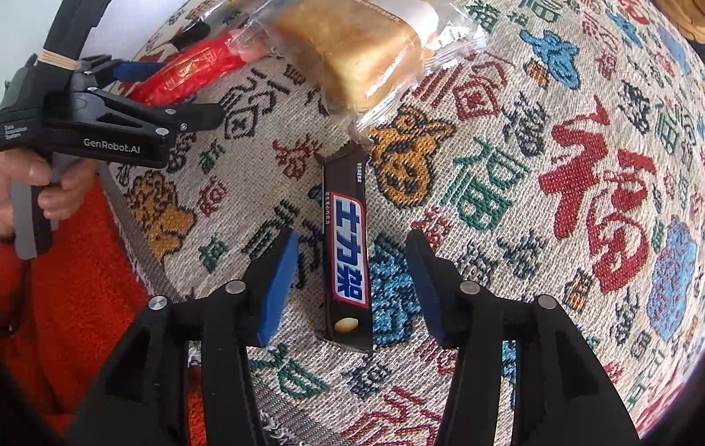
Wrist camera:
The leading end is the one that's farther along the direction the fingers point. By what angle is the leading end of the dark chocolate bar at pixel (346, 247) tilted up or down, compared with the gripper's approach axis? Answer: 53° up.
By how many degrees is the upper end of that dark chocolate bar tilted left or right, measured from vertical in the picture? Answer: 3° left.
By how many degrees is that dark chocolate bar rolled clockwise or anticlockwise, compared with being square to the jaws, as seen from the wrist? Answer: 3° anticlockwise.
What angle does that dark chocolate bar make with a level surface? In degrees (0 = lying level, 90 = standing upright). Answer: 1°.
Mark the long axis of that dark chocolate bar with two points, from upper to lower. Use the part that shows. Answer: (342, 141) and (351, 351)
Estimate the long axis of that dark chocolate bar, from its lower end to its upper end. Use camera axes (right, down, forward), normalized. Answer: [-0.05, -0.98, 0.17]
